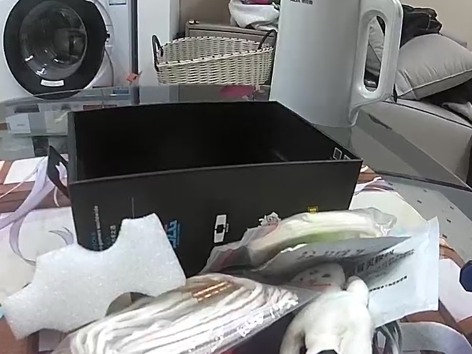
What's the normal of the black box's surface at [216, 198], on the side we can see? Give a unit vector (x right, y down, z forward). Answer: (0.38, 0.42, -0.82)
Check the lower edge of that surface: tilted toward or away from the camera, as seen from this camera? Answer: away
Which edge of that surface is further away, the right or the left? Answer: right
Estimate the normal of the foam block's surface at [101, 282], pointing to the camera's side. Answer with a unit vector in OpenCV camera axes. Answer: (0.32, -0.09, -0.94)
